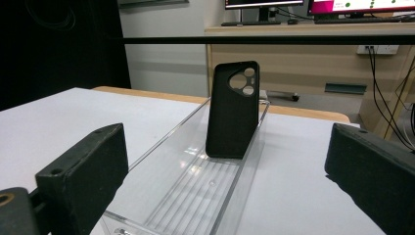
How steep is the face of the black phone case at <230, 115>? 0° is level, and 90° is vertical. 43°
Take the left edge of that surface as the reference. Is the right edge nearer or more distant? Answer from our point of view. Nearer
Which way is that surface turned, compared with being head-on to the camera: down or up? Up
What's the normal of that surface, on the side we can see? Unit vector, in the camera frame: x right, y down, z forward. [-0.25, -0.37, -0.89]
